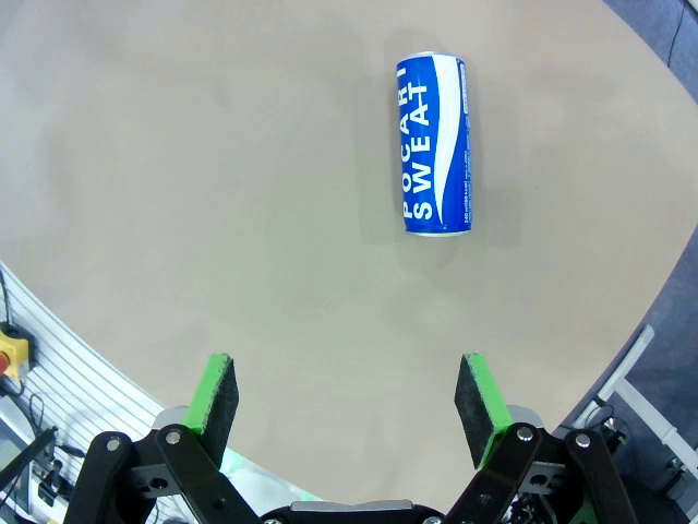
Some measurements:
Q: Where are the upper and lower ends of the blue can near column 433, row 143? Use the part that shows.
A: column 425, row 52 and column 438, row 235
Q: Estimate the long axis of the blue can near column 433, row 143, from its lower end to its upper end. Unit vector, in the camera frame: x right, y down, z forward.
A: [-0.07, -0.98, -0.19]
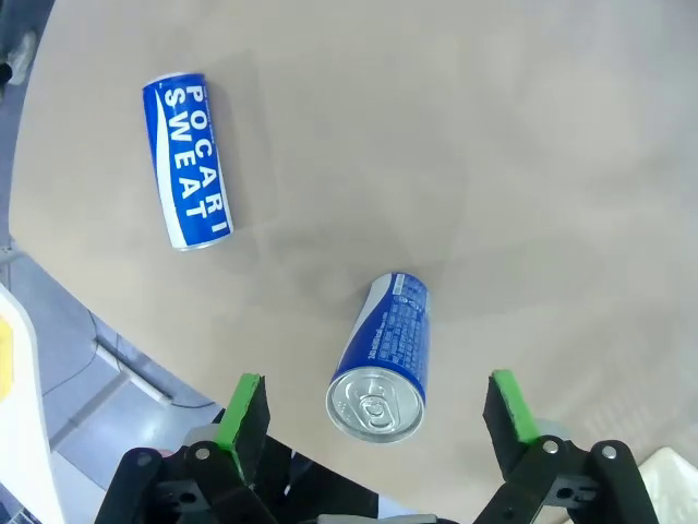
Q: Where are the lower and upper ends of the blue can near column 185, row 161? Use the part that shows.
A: column 205, row 246 and column 170, row 74
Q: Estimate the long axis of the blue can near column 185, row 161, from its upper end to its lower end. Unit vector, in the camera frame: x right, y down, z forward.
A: [0.15, 0.94, 0.32]
